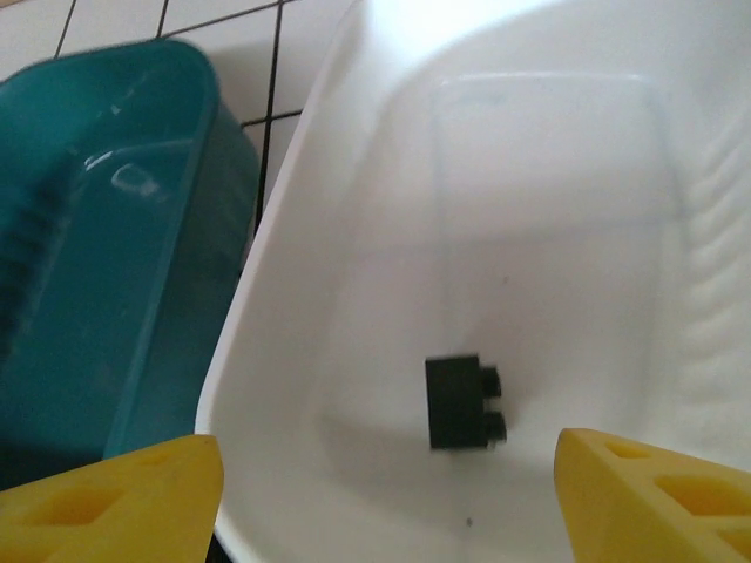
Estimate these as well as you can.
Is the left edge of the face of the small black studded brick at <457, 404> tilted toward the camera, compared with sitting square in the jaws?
no
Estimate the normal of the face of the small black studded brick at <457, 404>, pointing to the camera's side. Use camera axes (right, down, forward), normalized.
(-0.29, -0.38, -0.88)
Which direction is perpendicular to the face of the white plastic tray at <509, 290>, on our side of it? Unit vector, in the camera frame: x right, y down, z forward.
(-0.27, -0.35, -0.90)
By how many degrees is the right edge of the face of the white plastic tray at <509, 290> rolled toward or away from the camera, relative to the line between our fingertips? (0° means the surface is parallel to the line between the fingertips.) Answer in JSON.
{"direction": "toward", "degrees": 14}
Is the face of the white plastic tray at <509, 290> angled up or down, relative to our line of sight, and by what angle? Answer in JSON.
{"direction": "up", "degrees": 19}
